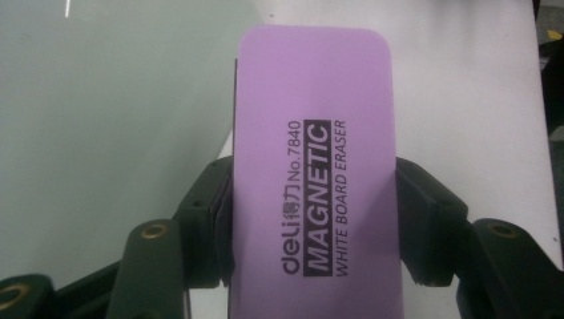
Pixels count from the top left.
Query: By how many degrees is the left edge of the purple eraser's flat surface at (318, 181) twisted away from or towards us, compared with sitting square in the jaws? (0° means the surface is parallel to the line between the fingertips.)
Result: towards by 3°
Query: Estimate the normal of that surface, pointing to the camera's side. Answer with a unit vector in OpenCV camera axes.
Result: [0.05, -0.14, -0.99]
